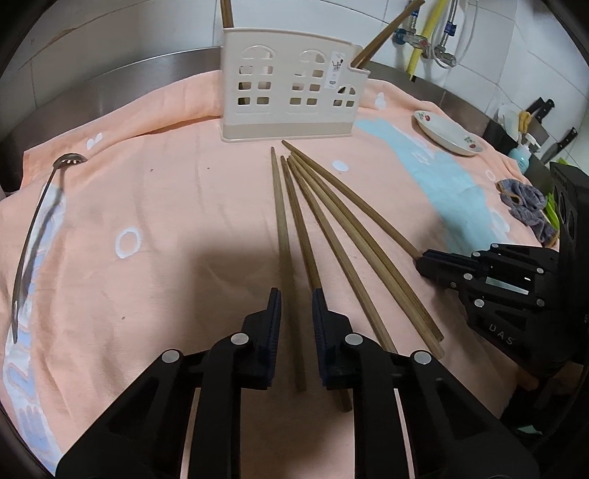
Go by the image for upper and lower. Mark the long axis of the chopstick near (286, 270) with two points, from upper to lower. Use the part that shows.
(273, 147) and (302, 391)

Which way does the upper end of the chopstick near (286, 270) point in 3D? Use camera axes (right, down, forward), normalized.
[-0.12, -0.79, 0.60]

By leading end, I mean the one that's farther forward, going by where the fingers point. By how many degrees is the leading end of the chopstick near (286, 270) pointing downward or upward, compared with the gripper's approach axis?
37 degrees up

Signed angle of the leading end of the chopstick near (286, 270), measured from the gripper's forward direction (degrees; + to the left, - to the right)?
9

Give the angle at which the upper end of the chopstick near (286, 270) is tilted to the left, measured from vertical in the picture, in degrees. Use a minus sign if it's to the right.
7

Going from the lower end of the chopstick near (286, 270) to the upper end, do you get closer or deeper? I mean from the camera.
Deeper

